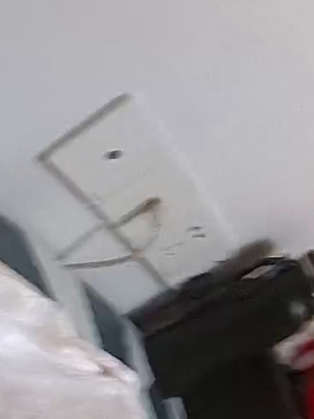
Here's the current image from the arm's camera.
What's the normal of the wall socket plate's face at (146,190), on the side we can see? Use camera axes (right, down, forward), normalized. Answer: [0.38, 0.72, -0.59]
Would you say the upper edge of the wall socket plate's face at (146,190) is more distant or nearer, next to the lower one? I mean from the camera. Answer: nearer
